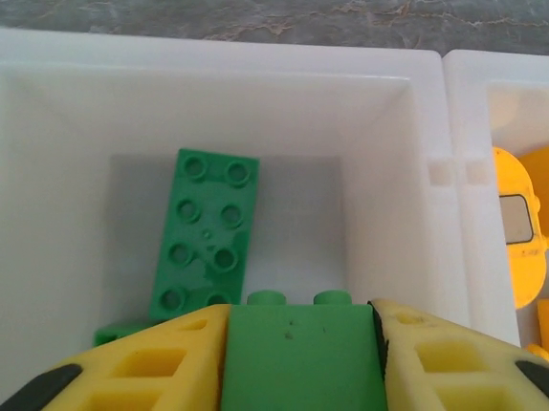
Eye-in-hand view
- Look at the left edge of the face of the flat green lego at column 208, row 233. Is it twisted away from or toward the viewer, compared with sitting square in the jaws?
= toward
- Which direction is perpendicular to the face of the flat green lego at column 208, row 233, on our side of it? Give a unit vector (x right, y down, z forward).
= (0.16, -0.12, -0.98)
